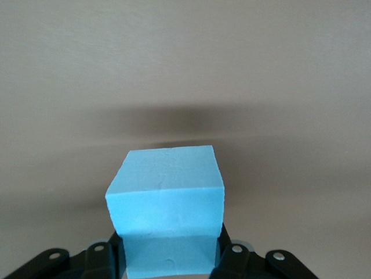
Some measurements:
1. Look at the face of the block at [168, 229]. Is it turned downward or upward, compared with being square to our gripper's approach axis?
down
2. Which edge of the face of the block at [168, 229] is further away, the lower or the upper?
lower
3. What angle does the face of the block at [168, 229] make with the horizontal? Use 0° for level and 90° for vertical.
5 degrees
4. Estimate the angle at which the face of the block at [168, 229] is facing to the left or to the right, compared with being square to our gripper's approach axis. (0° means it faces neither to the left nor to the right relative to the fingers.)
3 degrees right
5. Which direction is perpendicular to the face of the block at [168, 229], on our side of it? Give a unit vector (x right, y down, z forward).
(0.04, 0.30, -0.95)
